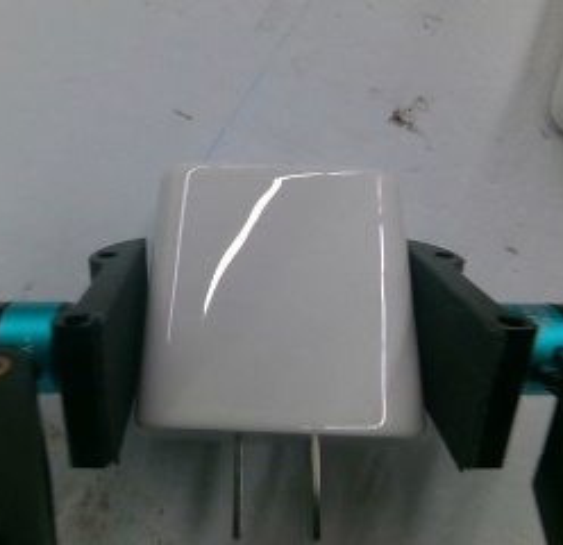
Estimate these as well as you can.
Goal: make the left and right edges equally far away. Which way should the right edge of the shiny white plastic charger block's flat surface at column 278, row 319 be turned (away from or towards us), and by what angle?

Turn it 4° towards us.

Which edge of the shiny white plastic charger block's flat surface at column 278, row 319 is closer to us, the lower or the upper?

Lower.

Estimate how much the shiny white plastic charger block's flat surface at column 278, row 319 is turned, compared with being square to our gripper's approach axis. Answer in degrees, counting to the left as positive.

3

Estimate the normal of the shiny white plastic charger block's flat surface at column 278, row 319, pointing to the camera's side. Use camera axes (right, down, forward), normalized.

[0.07, -0.36, -0.93]

